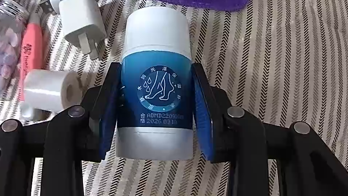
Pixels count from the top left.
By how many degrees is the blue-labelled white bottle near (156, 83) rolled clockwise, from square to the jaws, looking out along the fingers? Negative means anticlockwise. 1
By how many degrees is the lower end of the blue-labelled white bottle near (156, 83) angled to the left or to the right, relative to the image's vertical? left by 1°
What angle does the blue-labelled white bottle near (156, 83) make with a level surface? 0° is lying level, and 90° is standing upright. 0°
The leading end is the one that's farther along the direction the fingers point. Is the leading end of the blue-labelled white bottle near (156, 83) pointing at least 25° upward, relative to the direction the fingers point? yes
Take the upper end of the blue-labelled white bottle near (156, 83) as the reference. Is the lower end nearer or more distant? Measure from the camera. nearer
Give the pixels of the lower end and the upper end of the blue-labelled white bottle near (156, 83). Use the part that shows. (155, 159) and (157, 6)
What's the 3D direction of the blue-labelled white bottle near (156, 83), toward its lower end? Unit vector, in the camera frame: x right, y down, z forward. x=0.01, y=1.00, z=-0.10
